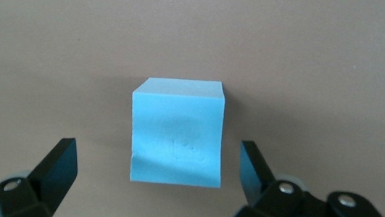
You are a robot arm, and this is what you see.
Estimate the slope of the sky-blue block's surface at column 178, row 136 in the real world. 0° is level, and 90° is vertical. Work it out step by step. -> Normal (right, down, forward): x=0.00, y=0.22, z=-0.98
Up: x=-0.04, y=0.26, z=-0.96
Result: 4°
